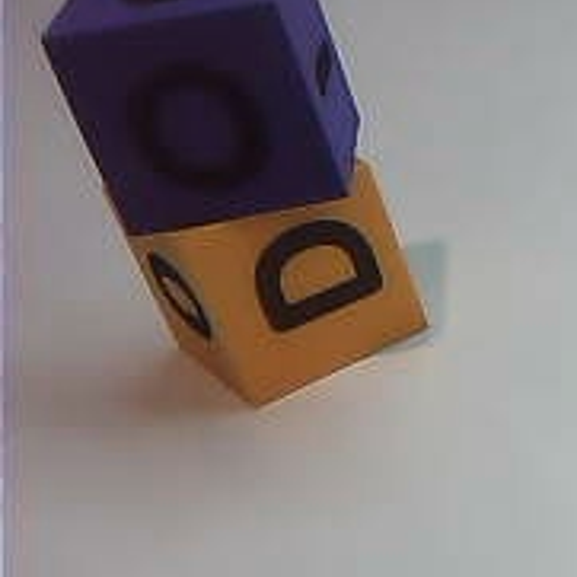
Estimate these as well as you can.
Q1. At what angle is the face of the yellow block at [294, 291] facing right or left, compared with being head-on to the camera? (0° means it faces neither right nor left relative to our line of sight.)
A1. right by 22°

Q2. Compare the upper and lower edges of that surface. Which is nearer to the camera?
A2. upper

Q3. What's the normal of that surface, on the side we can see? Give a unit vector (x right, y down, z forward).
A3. [0.35, 0.29, -0.89]

